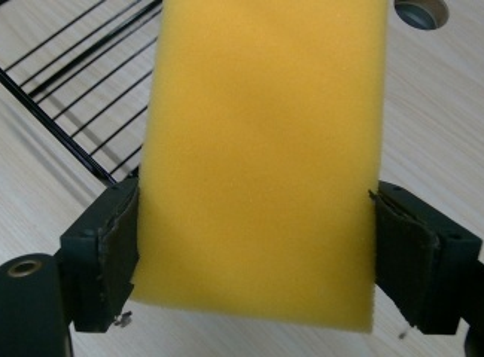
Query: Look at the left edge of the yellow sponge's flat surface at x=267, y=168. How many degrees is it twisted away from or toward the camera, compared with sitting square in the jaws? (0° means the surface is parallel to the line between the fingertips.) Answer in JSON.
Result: {"direction": "away", "degrees": 3}
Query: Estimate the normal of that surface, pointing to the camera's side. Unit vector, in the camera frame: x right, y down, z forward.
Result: [0.00, -0.06, -1.00]
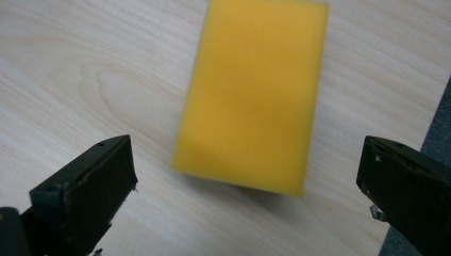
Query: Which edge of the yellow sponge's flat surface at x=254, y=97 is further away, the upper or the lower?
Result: upper
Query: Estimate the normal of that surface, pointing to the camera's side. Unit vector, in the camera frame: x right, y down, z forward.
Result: [0.01, -0.17, -0.99]
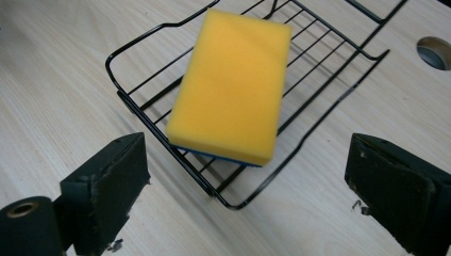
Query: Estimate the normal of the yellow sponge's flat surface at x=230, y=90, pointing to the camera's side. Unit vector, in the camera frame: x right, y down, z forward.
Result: [0.05, -0.37, -0.93]
